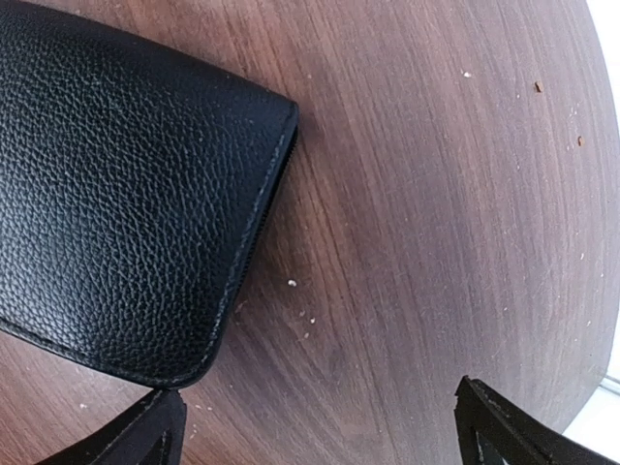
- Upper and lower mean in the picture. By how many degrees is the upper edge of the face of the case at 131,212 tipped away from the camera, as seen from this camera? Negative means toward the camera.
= 5
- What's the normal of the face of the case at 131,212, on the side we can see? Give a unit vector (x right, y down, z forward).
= x=0.42, y=-0.03, z=-0.91
